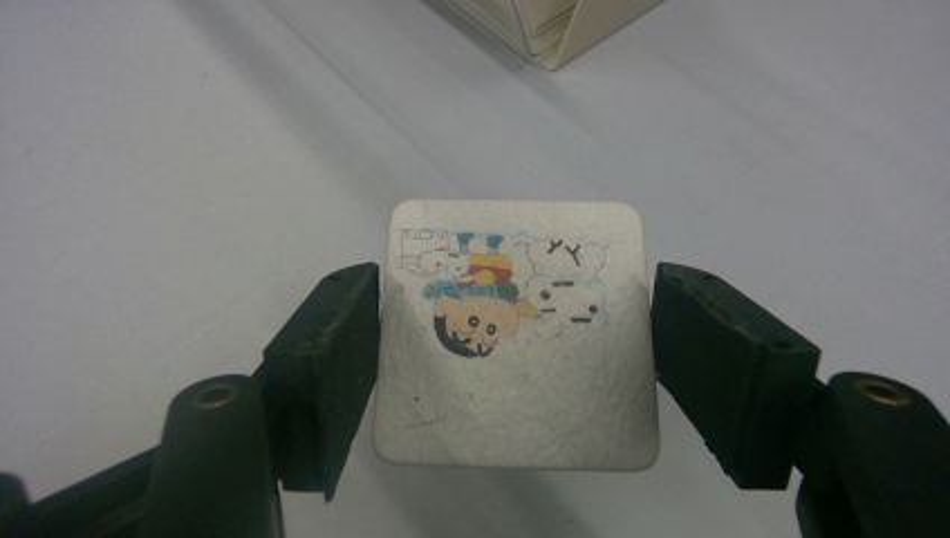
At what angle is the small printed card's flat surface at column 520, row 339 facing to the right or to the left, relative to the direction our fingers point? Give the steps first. Normal (right, down, forward): (0.00, -0.27, -0.96)
Fingers: (-0.01, -0.31, 0.95)
Result: 0°
